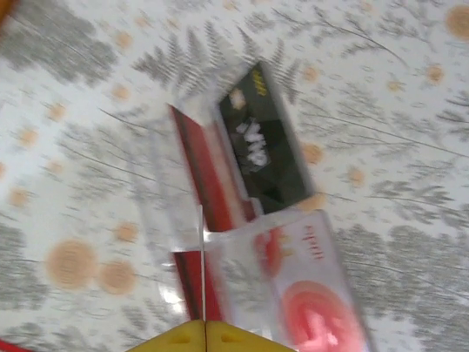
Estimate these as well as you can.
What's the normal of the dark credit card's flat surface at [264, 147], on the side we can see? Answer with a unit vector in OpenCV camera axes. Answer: x=-0.71, y=0.00, z=-0.70
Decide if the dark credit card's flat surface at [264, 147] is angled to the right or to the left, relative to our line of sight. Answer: left
